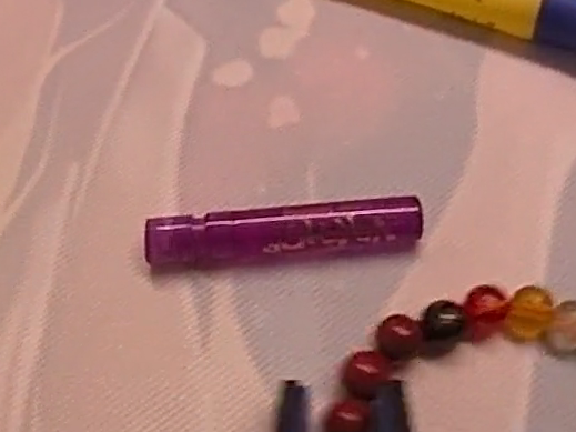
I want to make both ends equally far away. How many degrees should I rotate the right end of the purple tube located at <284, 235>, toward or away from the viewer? Turn it 1° toward the viewer
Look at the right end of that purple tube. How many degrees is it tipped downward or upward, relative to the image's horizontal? 6° up
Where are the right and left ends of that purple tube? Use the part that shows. <423, 221> and <144, 249>
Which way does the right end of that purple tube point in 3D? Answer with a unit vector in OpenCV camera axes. (1.00, -0.10, 0.02)
